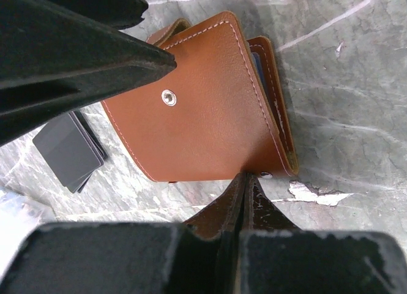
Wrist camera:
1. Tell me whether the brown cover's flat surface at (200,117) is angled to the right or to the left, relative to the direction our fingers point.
Left
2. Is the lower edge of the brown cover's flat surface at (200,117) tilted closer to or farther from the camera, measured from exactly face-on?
Farther
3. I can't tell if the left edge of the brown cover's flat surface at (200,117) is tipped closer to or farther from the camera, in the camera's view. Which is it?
Farther
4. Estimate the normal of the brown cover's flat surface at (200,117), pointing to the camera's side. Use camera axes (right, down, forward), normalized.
x=-0.50, y=0.49, z=-0.72
